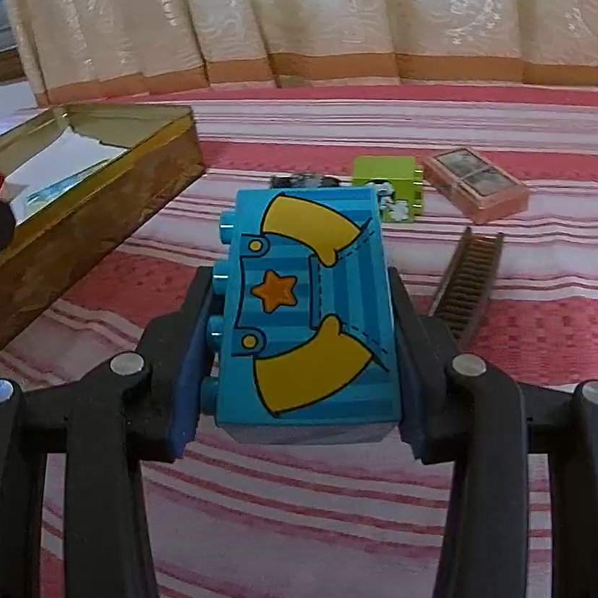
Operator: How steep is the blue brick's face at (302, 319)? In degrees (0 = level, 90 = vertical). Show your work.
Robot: Normal (right, down, forward): (-0.03, -0.46, -0.89)
Up: (-0.11, -0.72, -0.69)
Result: 20 degrees
